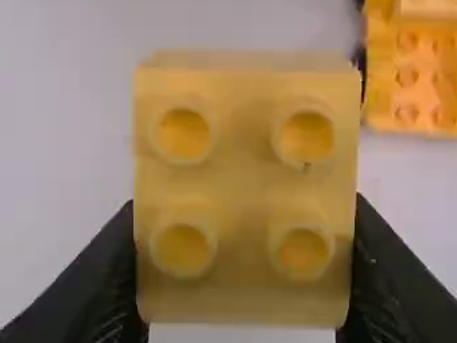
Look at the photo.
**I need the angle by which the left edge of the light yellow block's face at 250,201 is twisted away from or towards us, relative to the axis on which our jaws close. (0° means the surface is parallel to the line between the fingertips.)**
Away by 4°

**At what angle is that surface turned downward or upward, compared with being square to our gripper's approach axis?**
Up by 20°

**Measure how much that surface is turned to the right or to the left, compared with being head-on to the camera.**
Left by 3°

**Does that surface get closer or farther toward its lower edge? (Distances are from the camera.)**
Farther

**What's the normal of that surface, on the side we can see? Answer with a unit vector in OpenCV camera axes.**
[-0.09, 0.36, -0.93]

